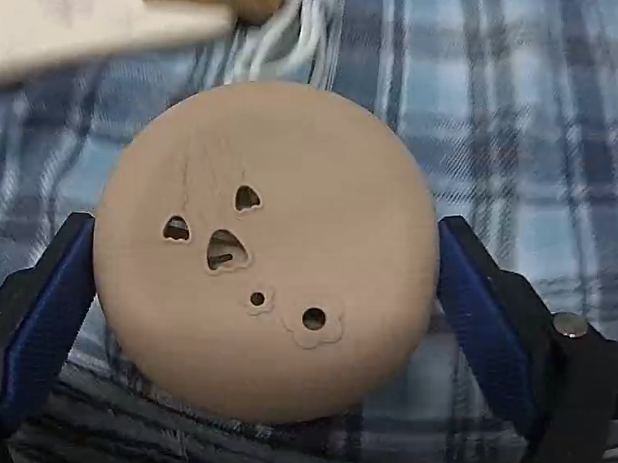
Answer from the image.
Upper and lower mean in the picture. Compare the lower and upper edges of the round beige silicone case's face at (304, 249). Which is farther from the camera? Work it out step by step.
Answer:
Normal (right, down, forward): (0.09, -0.22, -0.97)
Result: The upper edge.
